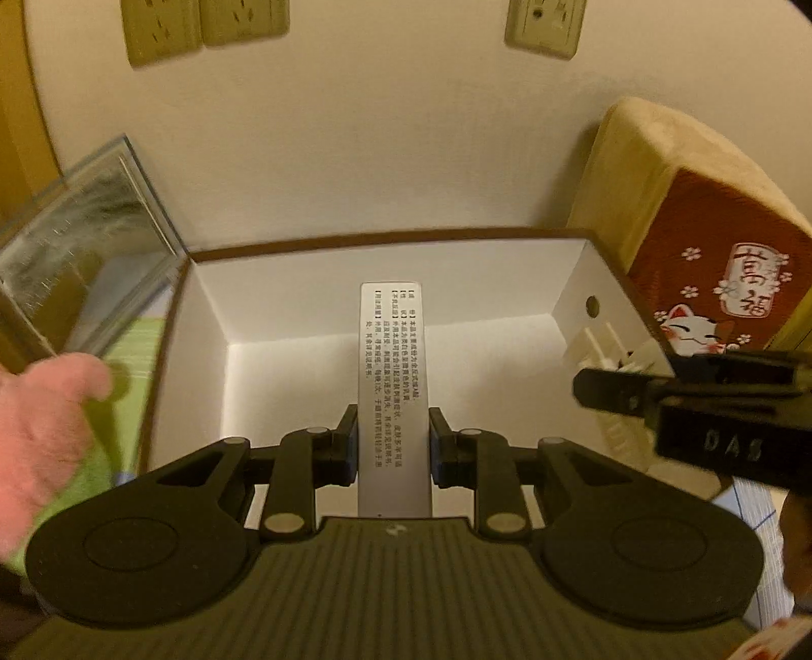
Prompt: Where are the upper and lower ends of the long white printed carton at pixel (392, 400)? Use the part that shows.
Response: (390, 282) and (395, 517)

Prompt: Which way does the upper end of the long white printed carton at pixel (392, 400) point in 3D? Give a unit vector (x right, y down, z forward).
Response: [-0.03, -0.91, 0.41]

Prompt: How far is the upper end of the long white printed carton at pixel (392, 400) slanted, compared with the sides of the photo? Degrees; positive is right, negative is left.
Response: -1

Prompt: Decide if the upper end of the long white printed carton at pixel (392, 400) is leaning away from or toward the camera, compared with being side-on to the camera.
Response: away

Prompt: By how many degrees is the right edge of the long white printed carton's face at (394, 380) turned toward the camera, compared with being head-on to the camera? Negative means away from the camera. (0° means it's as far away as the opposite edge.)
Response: 0

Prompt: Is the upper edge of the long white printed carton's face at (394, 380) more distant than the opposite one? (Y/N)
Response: Y

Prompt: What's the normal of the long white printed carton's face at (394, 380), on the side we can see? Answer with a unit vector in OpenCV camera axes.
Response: [0.02, -0.42, -0.91]

